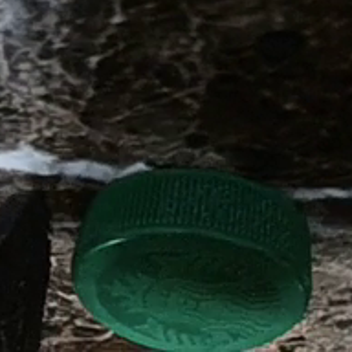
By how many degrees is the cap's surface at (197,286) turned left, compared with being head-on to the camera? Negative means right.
8
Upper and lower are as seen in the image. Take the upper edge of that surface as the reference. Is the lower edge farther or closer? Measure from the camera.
Farther
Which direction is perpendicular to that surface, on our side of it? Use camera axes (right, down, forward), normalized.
(-0.12, 0.65, -0.75)
